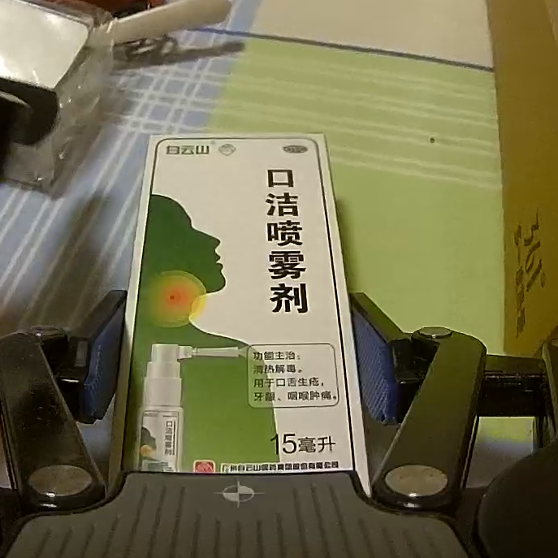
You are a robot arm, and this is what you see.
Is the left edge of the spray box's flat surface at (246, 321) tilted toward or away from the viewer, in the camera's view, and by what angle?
1 degree toward
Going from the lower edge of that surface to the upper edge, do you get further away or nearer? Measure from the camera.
further away
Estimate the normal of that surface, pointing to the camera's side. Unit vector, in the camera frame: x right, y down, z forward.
[0.05, -0.56, -0.83]
